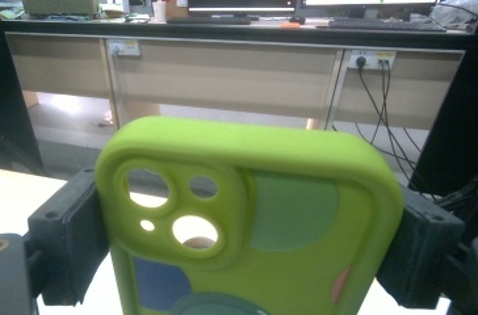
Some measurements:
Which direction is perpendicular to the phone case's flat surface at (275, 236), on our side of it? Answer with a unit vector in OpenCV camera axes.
(-0.05, 0.39, -0.92)

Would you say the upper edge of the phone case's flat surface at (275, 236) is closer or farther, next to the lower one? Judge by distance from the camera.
Closer.

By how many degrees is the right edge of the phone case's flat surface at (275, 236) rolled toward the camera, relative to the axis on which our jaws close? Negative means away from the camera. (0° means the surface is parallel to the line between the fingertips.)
10

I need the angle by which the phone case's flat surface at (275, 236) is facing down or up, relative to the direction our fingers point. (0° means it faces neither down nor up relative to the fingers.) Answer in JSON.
{"direction": "down", "degrees": 6}

